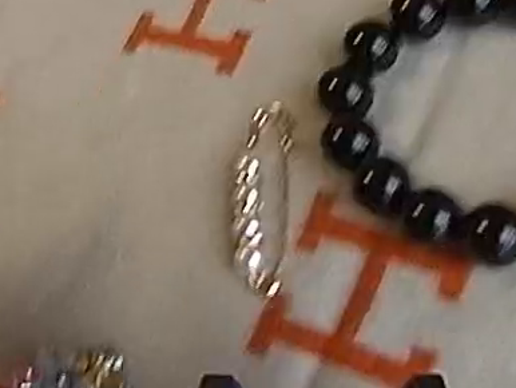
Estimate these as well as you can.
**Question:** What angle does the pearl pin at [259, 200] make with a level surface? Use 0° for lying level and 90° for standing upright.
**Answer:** 0 deg

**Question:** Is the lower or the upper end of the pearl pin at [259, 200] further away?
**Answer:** upper

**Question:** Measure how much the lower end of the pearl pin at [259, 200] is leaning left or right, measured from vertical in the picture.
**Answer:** 4 deg left

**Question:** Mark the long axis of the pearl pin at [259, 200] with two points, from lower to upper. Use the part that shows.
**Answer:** [252, 298] and [267, 102]

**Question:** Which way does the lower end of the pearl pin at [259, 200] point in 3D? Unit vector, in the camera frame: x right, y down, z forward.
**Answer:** (-0.07, 0.89, -0.45)

